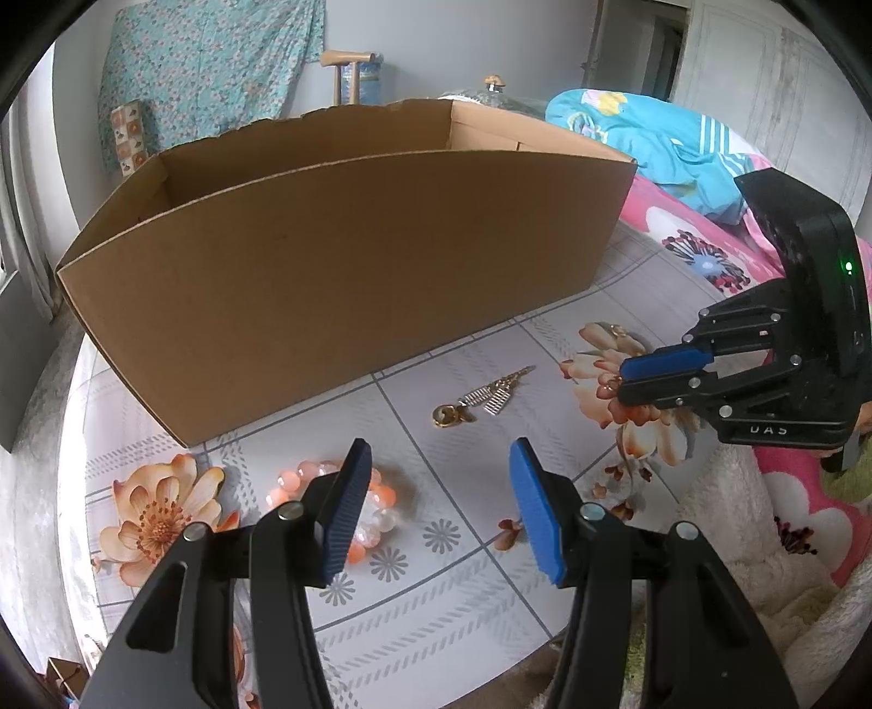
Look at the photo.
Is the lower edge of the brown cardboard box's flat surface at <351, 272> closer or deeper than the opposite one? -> Deeper.
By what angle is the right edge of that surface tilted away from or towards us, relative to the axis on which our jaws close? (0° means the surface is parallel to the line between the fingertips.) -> 31 deg away from us.
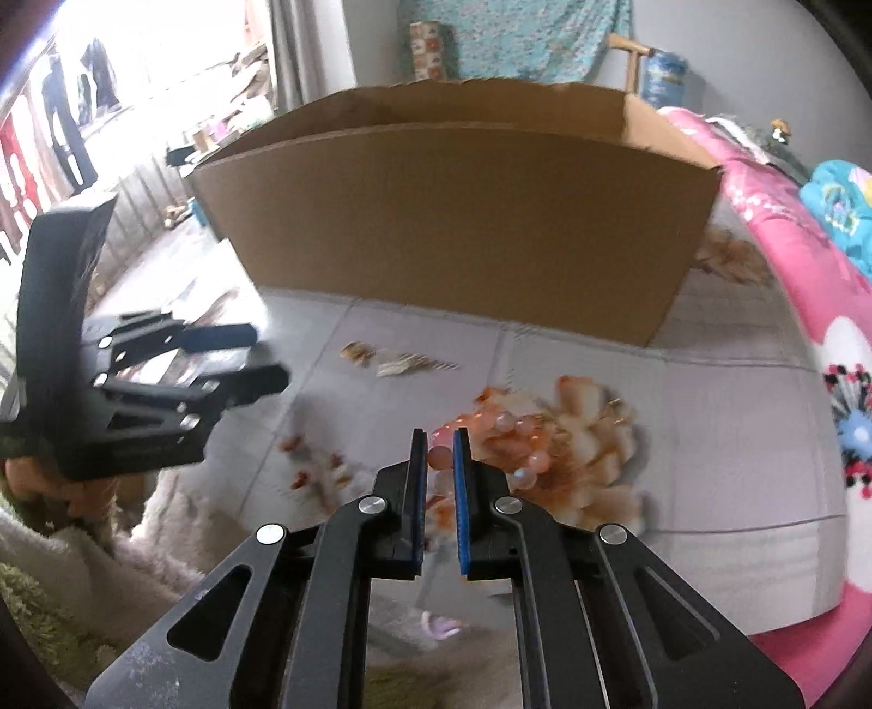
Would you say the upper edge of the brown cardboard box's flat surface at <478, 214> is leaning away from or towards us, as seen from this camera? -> Towards us.
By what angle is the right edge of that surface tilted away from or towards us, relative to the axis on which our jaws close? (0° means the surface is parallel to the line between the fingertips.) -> 17 deg towards us.
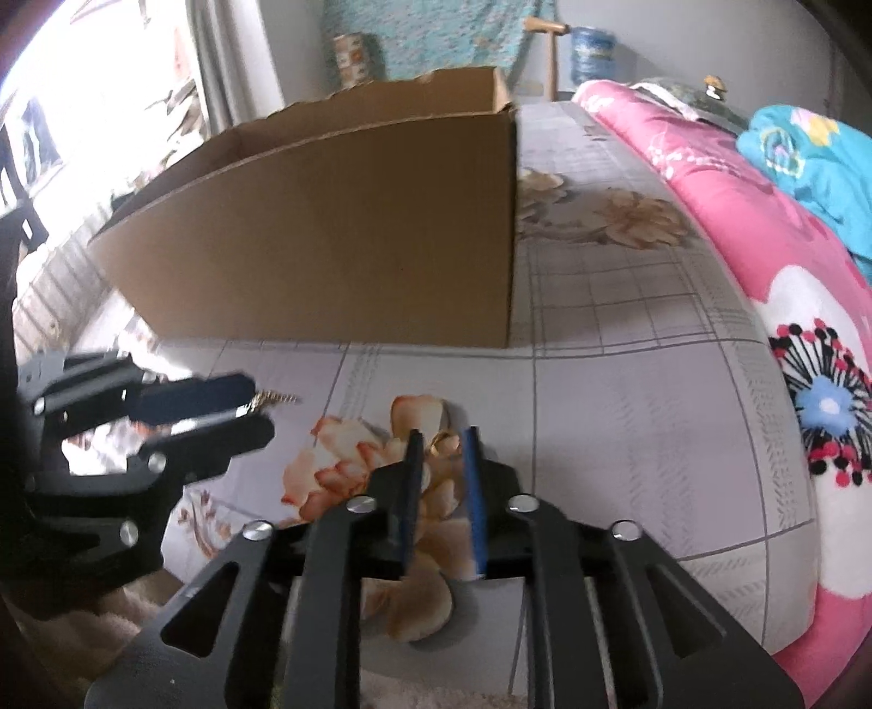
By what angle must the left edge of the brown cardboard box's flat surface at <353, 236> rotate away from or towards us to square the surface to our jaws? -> Turn it 7 deg towards us.
